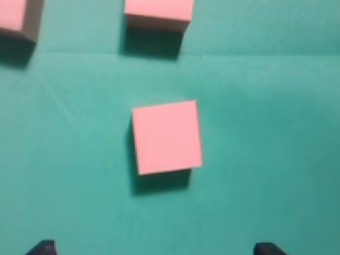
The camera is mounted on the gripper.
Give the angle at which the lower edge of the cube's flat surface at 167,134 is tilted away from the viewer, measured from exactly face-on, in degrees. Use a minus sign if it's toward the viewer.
6
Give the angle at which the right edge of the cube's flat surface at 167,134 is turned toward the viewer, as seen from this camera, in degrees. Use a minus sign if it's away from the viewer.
-2
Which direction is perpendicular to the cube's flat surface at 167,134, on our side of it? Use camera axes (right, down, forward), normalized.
(0.04, 0.10, -0.99)
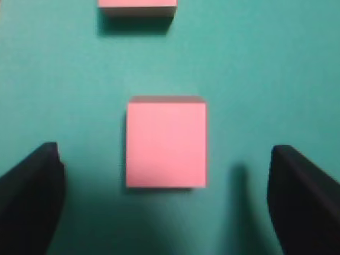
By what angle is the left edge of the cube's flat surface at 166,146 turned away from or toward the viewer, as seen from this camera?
0°
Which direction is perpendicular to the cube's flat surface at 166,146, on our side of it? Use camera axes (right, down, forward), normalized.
(0.00, 0.15, -0.99)
